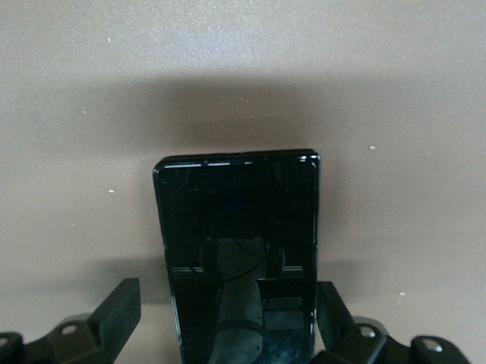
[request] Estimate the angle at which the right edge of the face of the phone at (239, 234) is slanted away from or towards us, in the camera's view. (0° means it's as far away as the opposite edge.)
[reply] Towards by 2 degrees
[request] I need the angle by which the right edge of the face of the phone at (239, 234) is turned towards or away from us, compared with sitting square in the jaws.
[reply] 0 degrees
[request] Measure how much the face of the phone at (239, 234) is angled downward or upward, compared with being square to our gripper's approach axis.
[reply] Down by 11 degrees
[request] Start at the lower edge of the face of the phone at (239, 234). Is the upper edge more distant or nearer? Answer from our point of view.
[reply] Nearer
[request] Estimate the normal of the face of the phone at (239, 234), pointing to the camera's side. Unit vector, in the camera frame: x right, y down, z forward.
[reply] [-0.02, 0.31, -0.95]
